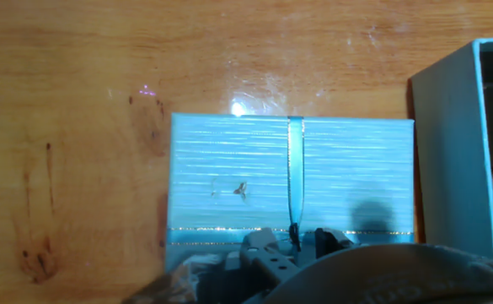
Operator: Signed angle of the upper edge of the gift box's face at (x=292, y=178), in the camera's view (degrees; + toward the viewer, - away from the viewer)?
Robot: 0
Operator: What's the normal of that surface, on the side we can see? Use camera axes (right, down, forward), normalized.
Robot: (0.04, -0.07, -1.00)
